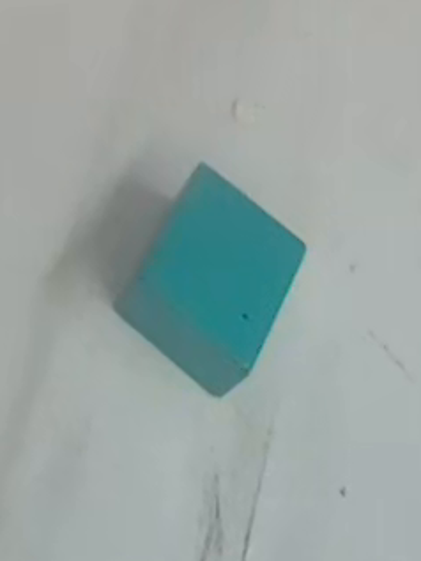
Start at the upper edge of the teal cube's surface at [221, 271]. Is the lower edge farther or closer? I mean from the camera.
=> closer
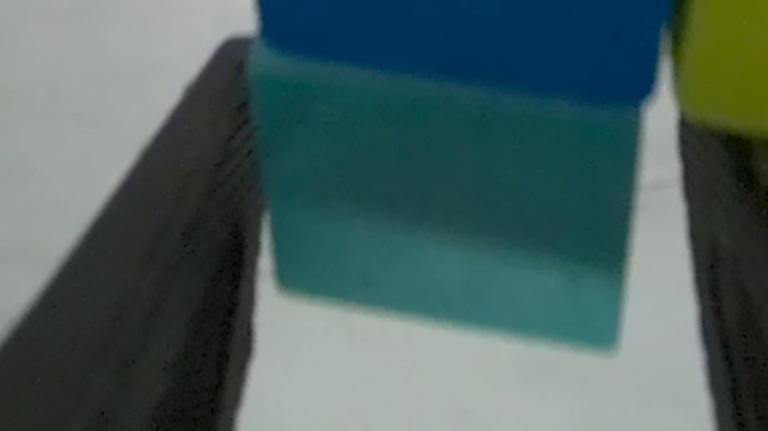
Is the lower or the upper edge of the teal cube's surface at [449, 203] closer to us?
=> the upper edge
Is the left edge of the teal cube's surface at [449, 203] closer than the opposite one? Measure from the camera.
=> no
